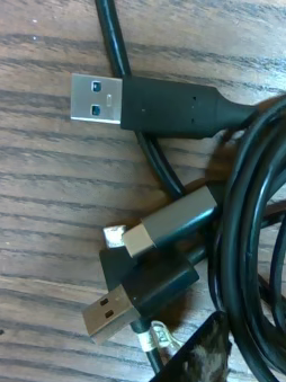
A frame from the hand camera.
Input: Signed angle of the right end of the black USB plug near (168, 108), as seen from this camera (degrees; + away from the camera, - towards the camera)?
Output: -4
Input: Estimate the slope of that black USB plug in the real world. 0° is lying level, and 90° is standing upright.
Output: 2°
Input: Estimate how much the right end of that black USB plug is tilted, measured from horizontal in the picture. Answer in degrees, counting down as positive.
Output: 6
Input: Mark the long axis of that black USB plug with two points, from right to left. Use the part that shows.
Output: (254, 118) and (71, 97)
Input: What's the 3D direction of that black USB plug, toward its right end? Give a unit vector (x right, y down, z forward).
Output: (0.99, 0.06, -0.12)
